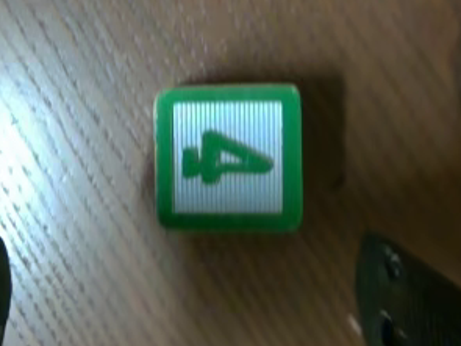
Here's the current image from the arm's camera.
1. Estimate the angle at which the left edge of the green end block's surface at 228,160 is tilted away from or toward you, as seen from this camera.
Toward by 2 degrees.
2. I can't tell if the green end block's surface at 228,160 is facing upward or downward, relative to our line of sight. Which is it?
Down.
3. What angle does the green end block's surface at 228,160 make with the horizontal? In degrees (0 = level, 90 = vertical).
1 degree.
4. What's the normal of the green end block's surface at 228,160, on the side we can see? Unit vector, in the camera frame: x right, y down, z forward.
x=0.03, y=0.20, z=-0.98
